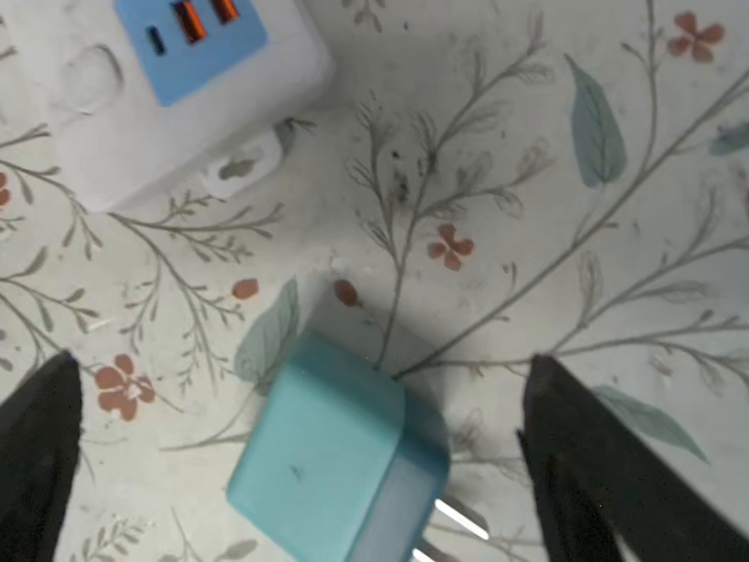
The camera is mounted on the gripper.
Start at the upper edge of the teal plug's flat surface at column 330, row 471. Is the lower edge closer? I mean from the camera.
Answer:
no
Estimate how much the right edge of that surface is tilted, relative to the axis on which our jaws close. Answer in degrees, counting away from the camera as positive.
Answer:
-12
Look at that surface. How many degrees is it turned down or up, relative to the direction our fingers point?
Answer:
36° up
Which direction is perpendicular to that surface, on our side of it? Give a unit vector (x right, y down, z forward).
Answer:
[-0.08, 0.18, -0.98]
